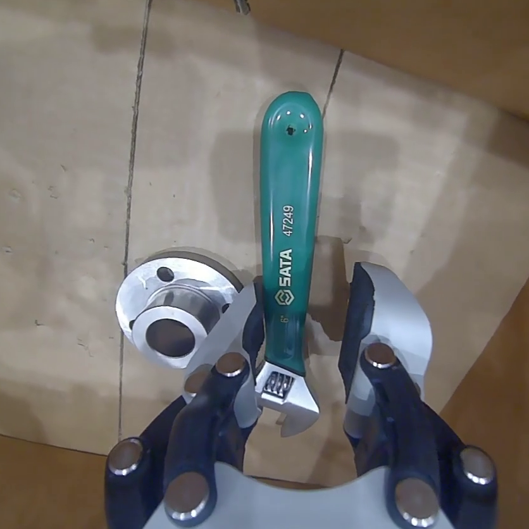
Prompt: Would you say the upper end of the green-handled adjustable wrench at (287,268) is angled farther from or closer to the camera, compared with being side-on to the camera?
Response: Closer.

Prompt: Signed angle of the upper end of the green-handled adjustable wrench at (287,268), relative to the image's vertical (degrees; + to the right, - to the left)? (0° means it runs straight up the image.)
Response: 3

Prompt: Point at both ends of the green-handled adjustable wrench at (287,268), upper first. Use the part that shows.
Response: (296,91) and (278,436)

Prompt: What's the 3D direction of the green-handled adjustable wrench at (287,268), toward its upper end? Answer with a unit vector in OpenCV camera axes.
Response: (0.03, -0.95, -0.32)

